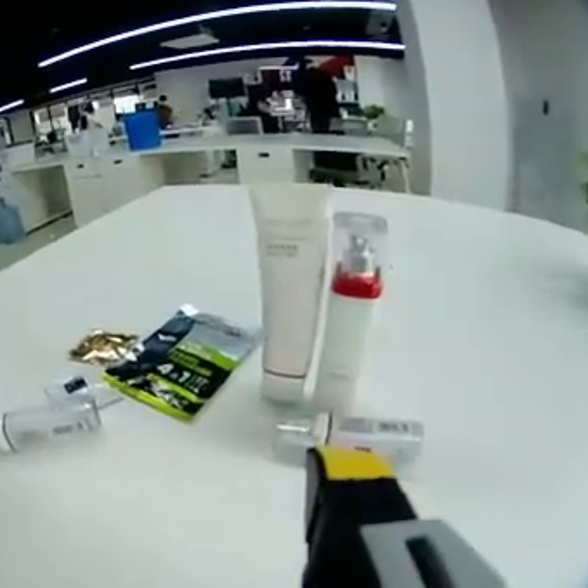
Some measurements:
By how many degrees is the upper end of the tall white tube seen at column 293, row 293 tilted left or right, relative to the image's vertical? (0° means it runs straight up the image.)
Right by 3°.

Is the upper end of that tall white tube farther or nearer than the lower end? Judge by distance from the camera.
Nearer.

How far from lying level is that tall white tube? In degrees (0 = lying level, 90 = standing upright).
87°.

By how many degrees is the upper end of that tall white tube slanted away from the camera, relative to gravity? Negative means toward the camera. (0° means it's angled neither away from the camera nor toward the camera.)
3

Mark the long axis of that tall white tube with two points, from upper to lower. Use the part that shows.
column 294, row 184 and column 282, row 402

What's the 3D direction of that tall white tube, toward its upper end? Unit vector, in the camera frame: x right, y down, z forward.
x=0.05, y=-0.90, z=-0.42

